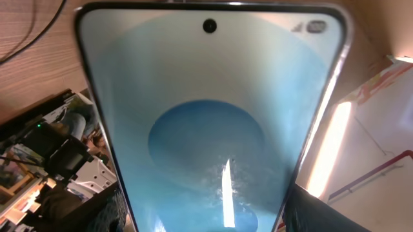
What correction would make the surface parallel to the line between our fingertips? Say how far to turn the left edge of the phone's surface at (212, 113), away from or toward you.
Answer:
turn it toward me by 2°
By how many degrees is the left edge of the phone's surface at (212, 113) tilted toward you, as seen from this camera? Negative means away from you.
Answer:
-1
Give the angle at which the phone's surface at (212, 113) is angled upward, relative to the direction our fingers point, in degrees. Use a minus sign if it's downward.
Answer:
-1
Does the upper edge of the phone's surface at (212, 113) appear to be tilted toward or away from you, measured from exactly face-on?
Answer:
toward
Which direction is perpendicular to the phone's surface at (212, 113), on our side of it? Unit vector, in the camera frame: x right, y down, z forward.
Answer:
[-0.04, 0.45, -0.89]
